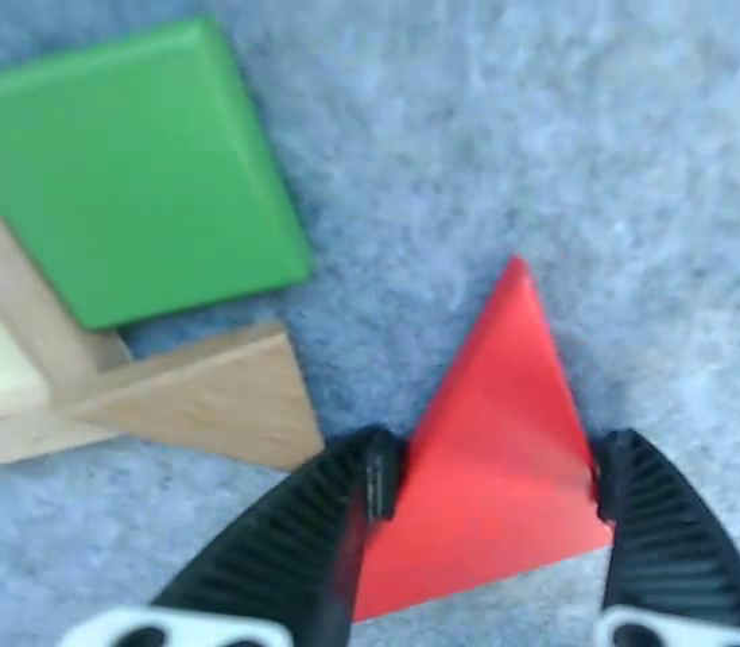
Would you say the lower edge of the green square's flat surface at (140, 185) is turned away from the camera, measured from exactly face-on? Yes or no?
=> Yes.
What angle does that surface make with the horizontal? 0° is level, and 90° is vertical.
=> 2 degrees.
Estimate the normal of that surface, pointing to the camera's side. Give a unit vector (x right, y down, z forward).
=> [-0.04, 0.58, -0.82]
